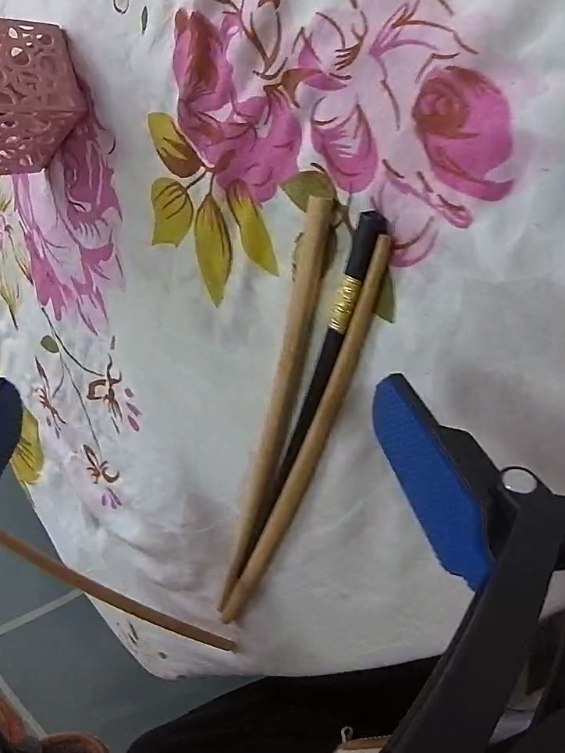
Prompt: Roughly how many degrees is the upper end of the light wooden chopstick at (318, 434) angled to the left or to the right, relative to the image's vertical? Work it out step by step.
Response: Ends: upper (388, 235); lower (226, 622)
Result: right by 23°

